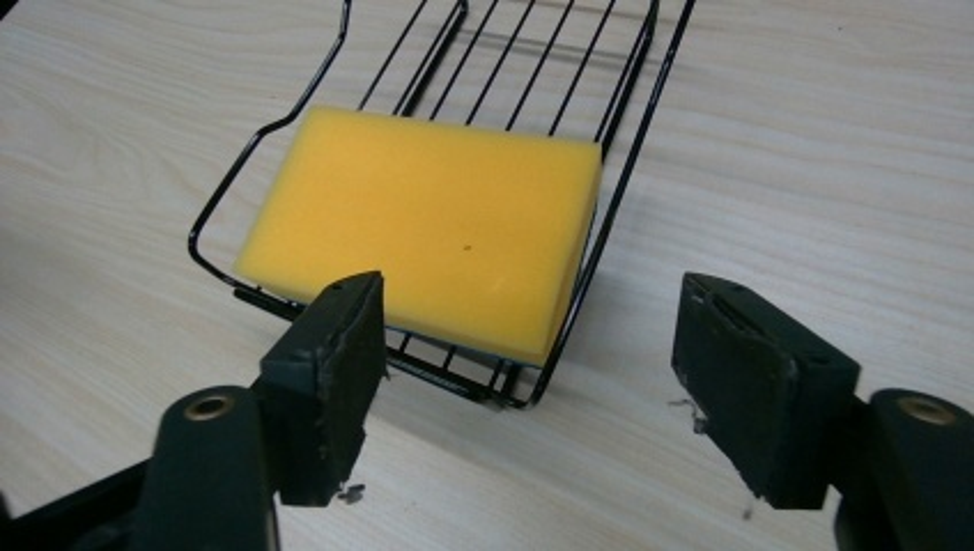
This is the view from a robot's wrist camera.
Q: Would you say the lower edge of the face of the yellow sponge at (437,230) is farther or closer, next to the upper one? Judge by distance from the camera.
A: Closer.
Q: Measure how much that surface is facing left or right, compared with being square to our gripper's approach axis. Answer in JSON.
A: {"direction": "left", "degrees": 16}
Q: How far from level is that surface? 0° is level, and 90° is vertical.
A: 1°.
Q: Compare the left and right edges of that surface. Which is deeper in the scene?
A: Left.
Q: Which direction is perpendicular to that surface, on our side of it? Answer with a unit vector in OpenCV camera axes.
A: (-0.21, -0.35, -0.91)
